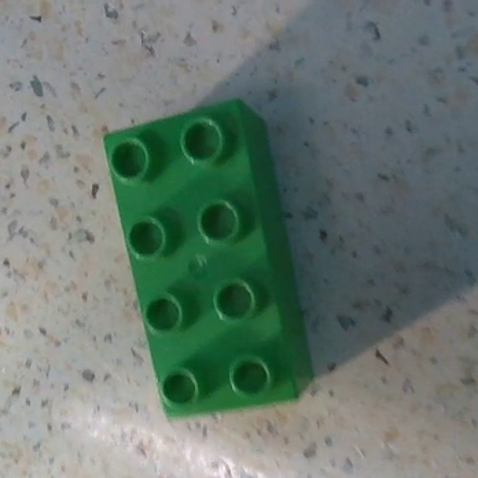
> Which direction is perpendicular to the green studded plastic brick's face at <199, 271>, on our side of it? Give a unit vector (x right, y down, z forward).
x=-0.32, y=-0.03, z=-0.95
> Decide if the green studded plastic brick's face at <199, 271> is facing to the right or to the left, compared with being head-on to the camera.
left
